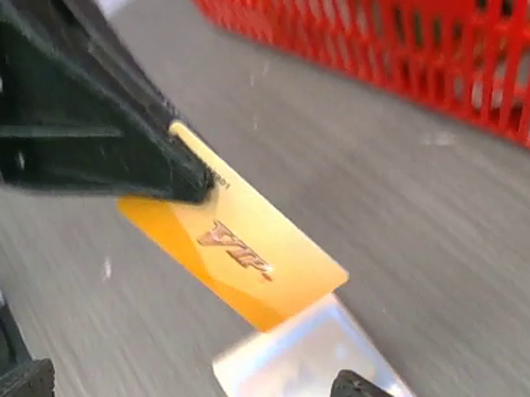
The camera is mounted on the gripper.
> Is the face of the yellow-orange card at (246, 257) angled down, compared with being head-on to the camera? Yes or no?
Yes.
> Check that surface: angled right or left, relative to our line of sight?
Left.
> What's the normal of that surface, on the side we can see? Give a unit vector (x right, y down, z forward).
(-0.33, 0.41, -0.85)
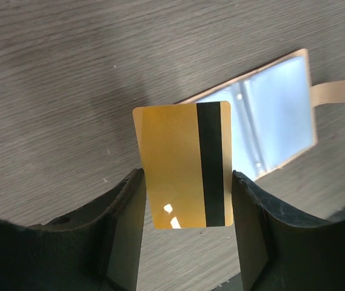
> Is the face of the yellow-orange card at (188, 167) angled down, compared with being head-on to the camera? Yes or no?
Yes.
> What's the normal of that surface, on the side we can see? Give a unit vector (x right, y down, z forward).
(-0.10, 0.37, -0.92)
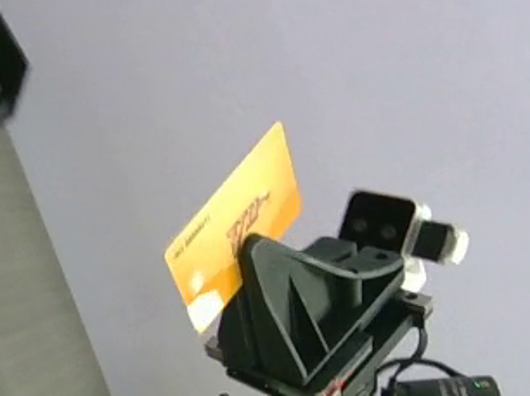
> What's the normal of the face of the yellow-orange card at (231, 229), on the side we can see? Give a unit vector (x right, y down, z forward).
(0.83, 0.19, -0.52)
